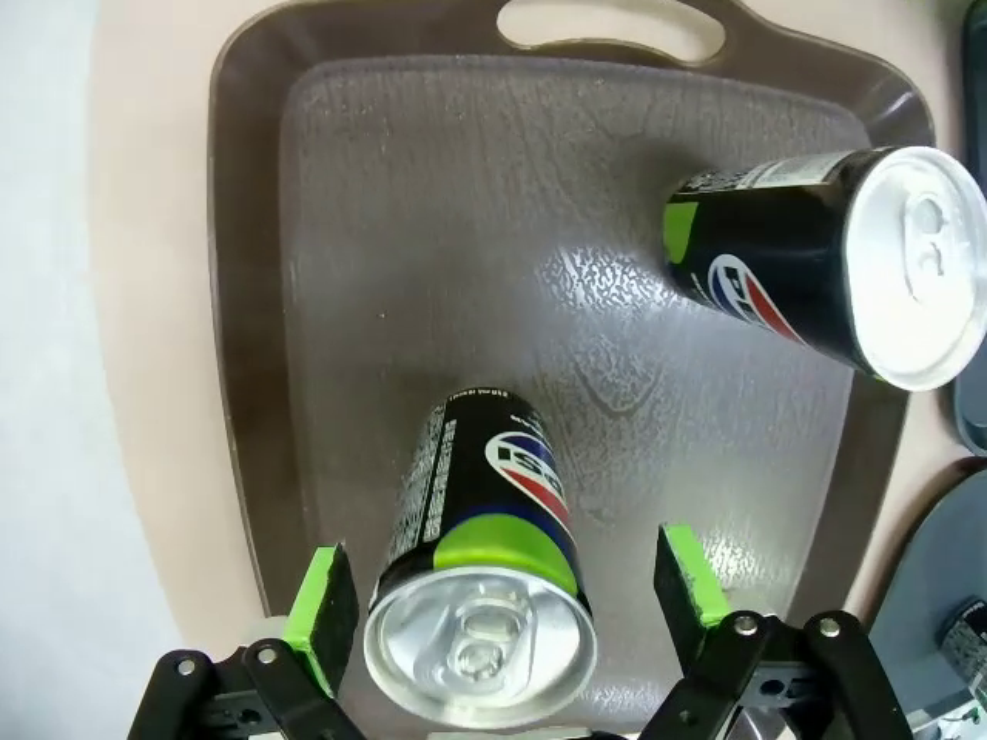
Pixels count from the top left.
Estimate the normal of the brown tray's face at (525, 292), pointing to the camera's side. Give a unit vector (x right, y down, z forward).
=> x=0.01, y=0.28, z=-0.96
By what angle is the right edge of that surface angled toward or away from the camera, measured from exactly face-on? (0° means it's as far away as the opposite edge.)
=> 4 degrees away
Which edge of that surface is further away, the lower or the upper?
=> lower
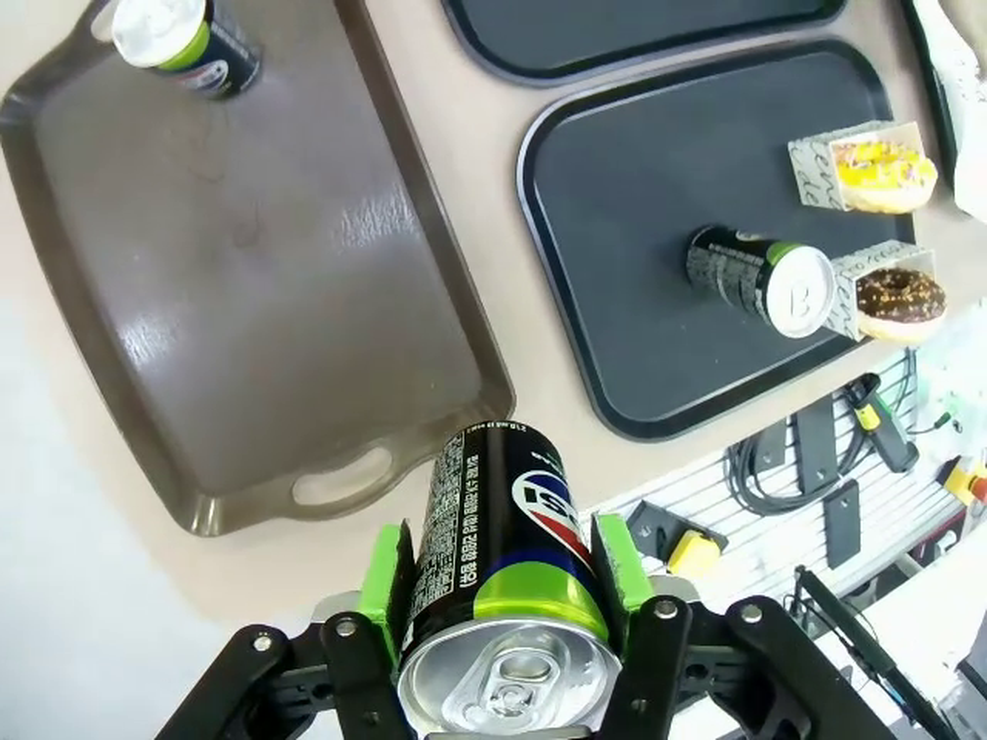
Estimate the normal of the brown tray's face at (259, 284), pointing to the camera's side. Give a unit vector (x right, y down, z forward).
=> x=0.12, y=0.33, z=-0.94
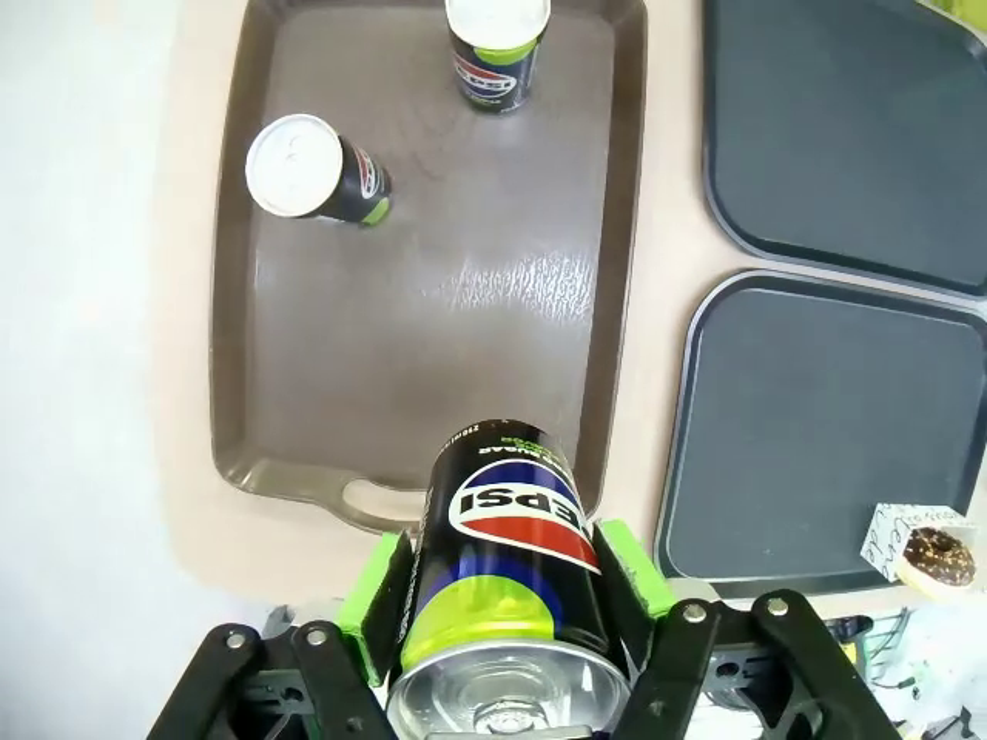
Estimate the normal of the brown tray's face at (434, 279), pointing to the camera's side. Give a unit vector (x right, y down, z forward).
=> x=-0.03, y=0.19, z=-0.98
